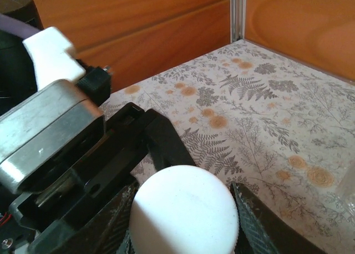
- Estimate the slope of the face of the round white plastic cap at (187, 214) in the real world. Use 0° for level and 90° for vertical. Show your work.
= Normal (right, down, forward): [-0.01, -0.31, -0.95]
Up: [-0.17, -0.71, -0.68]
Result: 29°.
